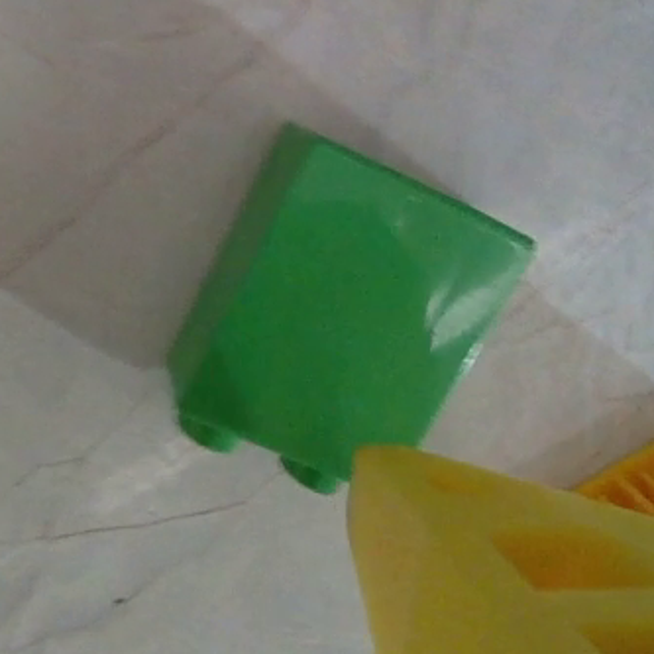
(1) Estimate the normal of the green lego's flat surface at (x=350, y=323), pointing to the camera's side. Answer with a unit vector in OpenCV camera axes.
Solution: x=0.18, y=0.37, z=-0.91
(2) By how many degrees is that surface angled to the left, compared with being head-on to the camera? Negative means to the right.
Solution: -13
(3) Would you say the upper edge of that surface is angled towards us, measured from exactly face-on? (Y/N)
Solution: Y
